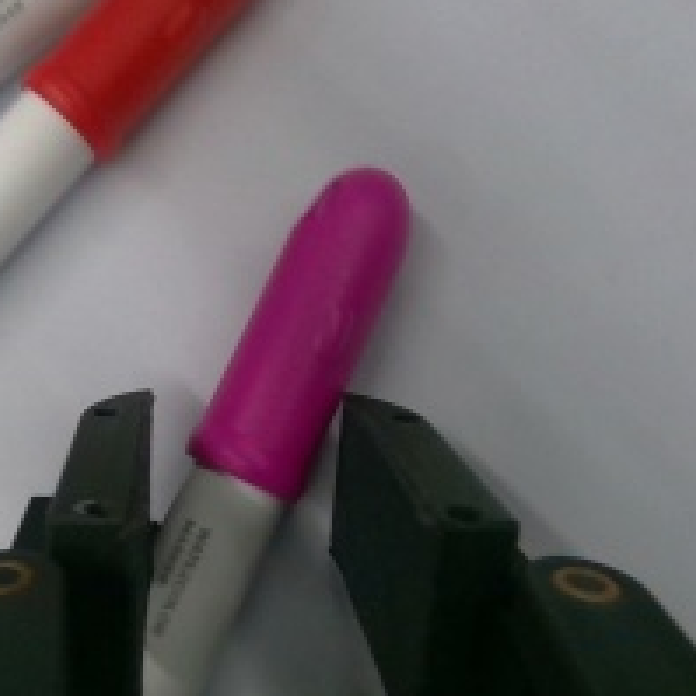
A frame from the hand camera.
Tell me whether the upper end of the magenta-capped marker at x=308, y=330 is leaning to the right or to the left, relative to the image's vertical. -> Right
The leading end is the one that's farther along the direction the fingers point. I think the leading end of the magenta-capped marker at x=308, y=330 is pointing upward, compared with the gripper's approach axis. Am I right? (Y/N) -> Y
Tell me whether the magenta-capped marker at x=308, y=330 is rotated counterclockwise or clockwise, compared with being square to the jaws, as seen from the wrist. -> CW
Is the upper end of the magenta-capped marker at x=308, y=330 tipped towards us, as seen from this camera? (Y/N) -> N
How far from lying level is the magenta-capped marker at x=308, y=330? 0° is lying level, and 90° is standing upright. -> 1°
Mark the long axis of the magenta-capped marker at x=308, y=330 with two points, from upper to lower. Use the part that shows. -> x=378, y=169 and x=242, y=482
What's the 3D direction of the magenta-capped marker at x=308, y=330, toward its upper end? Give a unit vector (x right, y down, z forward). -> x=0.37, y=-0.90, z=0.21
